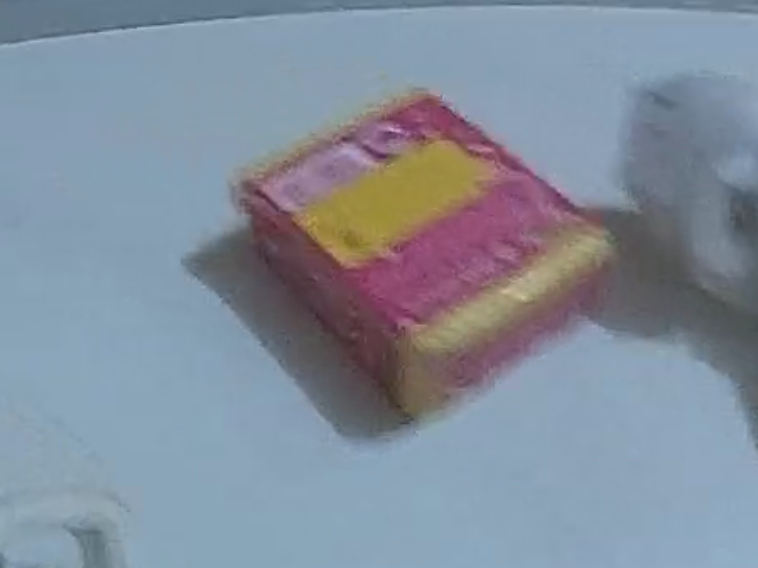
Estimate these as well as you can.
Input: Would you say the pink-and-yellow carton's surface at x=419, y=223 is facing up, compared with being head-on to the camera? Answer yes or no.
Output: Yes.
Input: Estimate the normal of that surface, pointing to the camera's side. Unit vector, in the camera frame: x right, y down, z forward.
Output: (-0.03, -0.65, -0.76)
